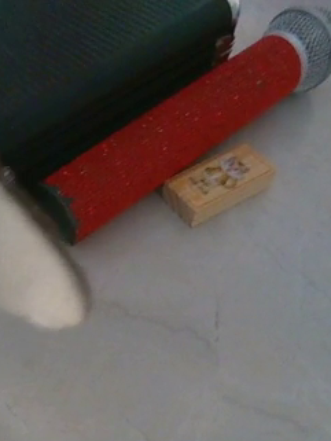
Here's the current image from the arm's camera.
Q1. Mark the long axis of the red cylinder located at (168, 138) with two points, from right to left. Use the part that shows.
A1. (296, 51) and (59, 211)

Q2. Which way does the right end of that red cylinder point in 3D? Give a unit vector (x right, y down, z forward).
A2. (0.70, -0.50, 0.51)

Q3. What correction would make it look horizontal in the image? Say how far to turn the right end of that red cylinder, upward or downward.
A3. turn it 34 degrees down

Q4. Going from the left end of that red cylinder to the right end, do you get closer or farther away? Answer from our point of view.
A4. farther away

